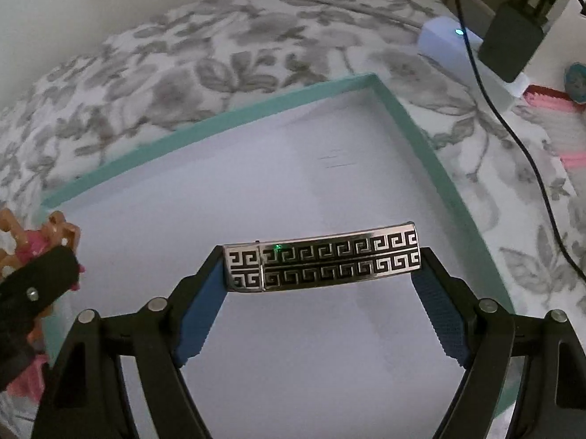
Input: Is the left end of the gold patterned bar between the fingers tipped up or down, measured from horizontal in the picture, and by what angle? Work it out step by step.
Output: Ends: left (224, 271); right (418, 245)
Result: 8° down.
